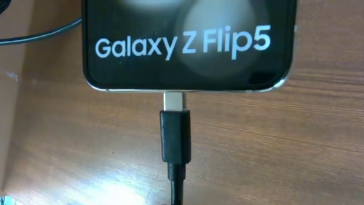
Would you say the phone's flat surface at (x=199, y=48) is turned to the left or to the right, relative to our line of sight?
to the left

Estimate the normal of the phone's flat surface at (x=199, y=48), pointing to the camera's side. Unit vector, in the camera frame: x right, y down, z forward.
[-0.34, 0.00, -0.94]

